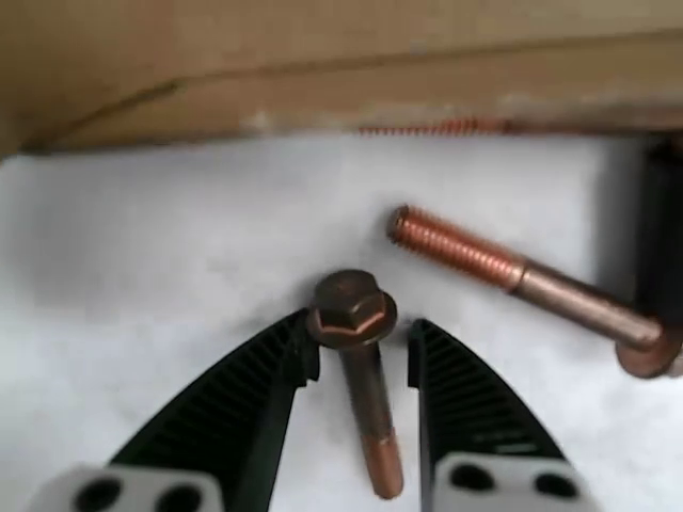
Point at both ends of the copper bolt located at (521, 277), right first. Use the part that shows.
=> (678, 352) and (392, 215)
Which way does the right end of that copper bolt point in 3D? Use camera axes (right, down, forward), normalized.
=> x=0.90, y=0.42, z=0.10
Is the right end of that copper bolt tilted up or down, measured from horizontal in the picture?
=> down
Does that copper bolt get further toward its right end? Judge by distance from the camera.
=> yes
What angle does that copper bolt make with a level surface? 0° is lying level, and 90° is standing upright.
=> 5°
